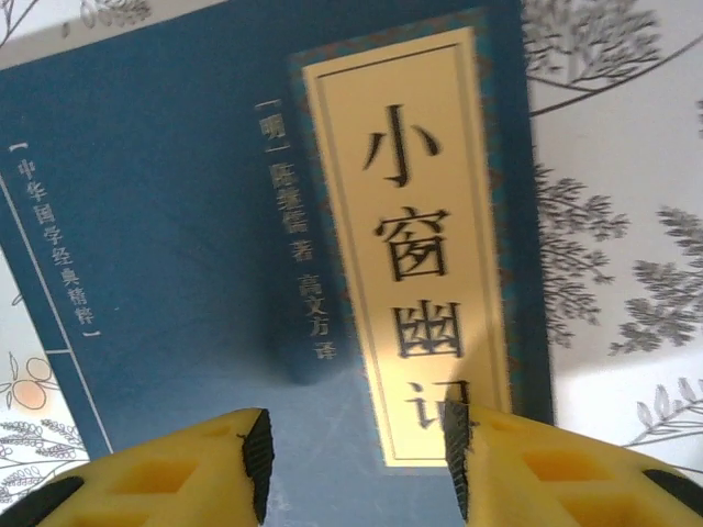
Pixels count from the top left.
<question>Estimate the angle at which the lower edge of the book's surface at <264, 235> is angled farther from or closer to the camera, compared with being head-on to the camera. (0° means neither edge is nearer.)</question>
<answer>farther from the camera by 13°</answer>
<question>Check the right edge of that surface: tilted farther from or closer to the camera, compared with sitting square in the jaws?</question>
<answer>closer to the camera</answer>
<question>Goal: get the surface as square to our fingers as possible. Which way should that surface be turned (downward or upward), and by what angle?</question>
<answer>turn it downward by 9°</answer>
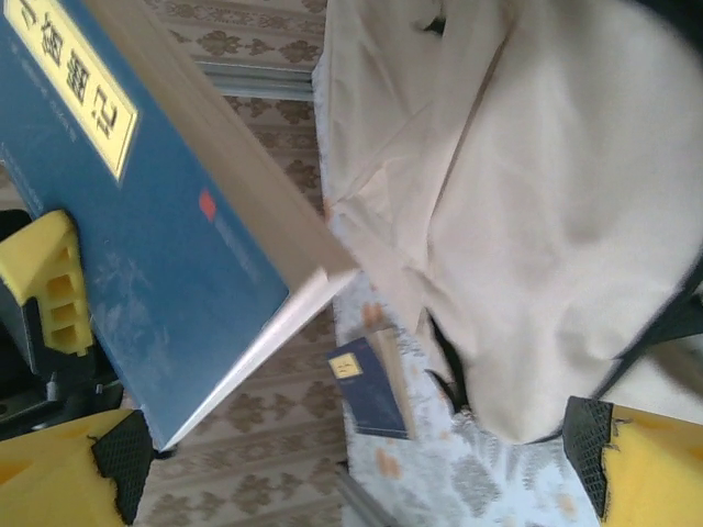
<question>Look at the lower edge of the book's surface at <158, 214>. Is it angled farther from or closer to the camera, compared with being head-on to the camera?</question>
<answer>farther from the camera</answer>
